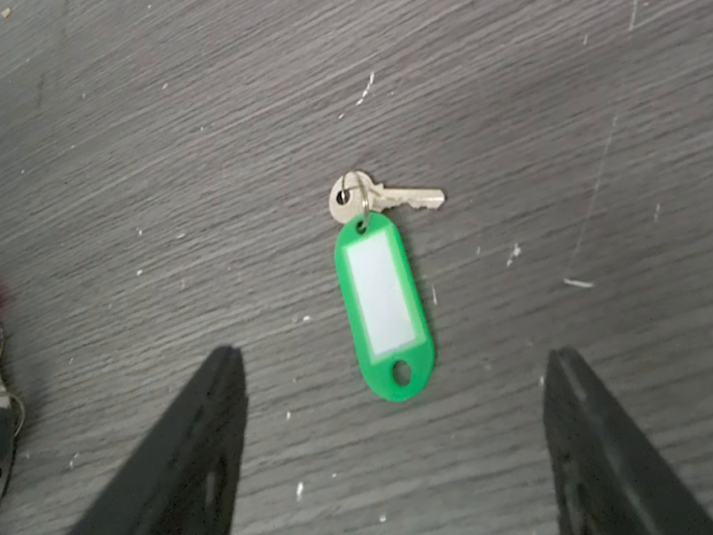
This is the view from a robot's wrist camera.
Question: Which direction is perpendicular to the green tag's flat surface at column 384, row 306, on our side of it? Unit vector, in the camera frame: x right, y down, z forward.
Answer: (-0.50, -0.07, -0.86)

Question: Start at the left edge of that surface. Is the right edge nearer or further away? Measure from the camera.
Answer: Nearer.

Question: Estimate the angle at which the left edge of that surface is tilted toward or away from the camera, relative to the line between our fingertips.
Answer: Away from the camera by 26°.

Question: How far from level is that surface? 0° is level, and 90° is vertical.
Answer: 3°.

